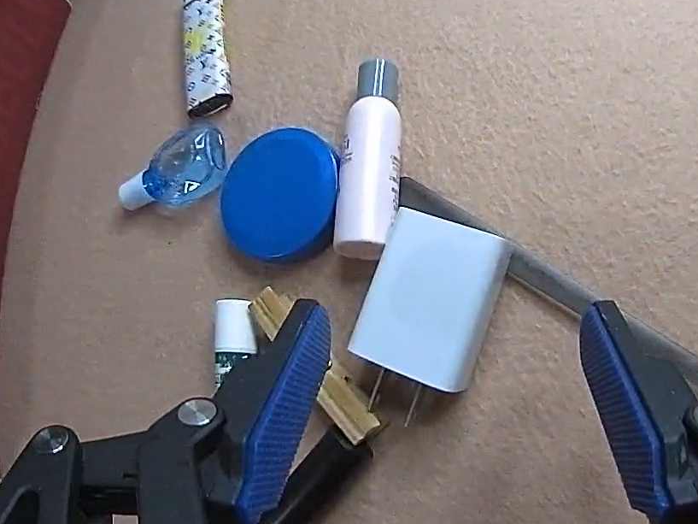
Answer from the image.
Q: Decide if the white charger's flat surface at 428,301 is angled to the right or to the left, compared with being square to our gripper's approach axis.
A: left
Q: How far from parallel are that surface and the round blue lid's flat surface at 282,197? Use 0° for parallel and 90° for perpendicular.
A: 1°
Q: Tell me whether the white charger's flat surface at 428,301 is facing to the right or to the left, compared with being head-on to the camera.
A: left
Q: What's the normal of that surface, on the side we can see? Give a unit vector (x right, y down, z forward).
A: [-0.37, -0.17, -0.91]
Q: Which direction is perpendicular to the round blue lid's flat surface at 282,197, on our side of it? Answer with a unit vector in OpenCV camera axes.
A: [-0.36, -0.16, -0.92]
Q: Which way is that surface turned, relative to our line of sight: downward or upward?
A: up
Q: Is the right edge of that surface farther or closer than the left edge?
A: closer
